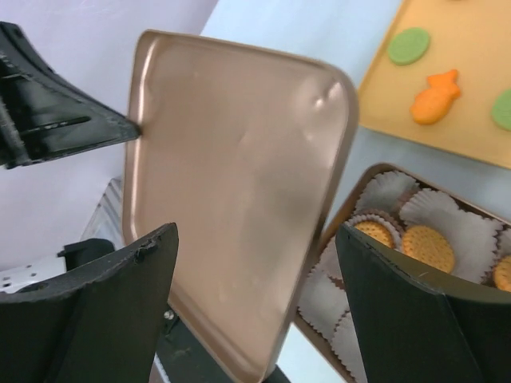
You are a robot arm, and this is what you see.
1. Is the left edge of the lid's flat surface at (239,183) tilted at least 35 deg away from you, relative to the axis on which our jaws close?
yep
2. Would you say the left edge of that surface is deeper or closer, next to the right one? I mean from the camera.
deeper
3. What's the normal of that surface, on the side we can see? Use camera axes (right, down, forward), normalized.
x=-0.71, y=0.07, z=-0.70
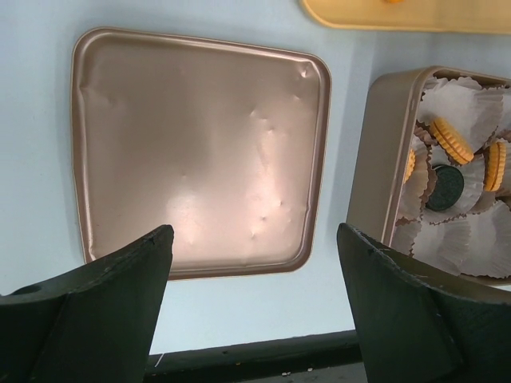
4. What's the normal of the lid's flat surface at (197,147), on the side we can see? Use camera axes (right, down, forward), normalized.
x=0.27, y=0.24, z=-0.93
